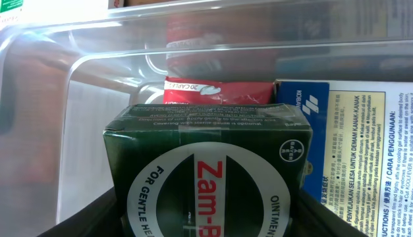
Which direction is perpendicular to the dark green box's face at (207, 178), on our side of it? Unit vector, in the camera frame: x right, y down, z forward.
(-0.01, 0.34, -0.94)
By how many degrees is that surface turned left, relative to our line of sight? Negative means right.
0
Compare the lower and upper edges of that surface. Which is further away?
lower
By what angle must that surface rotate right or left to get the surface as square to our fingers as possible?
turn it left by 1°
